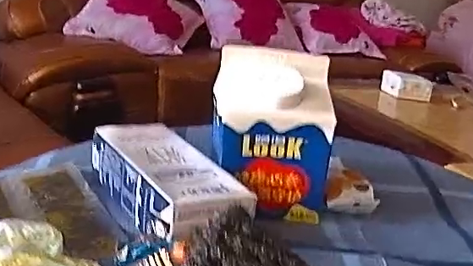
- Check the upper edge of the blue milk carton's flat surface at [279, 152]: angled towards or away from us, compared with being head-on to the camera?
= towards
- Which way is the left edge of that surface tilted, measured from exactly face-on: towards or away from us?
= towards
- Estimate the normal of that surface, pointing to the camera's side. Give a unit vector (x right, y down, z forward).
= [0.11, 0.29, -0.95]
